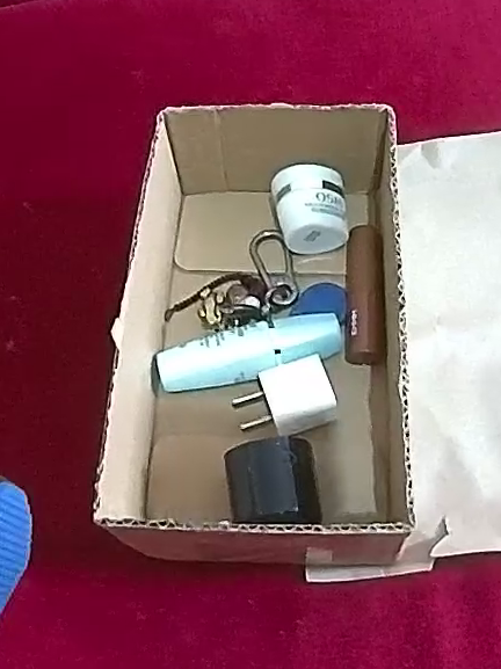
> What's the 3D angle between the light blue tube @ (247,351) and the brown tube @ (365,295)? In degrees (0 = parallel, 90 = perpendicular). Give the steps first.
Ends: left (152,378); right (342,324)
Axis, right to left (right, down, forward): x=-0.96, y=0.28, z=-0.02
Other ends: upper (362,225); lower (367,365)
Other axis, lower to upper: x=0.05, y=-0.89, z=0.46
Result: 72 degrees
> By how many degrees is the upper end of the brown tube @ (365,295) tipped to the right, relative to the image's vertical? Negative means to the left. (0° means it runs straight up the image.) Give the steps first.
Ends: upper (362,225); lower (367,365)
Result: -2
